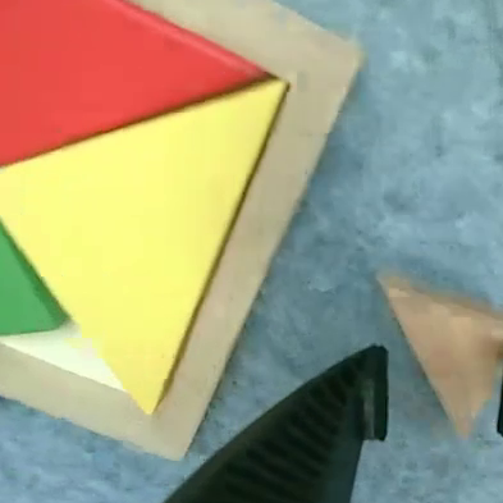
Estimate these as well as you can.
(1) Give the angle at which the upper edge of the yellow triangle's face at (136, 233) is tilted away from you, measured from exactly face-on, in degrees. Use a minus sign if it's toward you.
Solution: -31
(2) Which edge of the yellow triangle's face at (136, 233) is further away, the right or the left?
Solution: The left edge.
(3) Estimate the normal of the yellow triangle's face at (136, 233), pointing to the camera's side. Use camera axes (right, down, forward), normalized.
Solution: (-0.30, 0.49, -0.82)
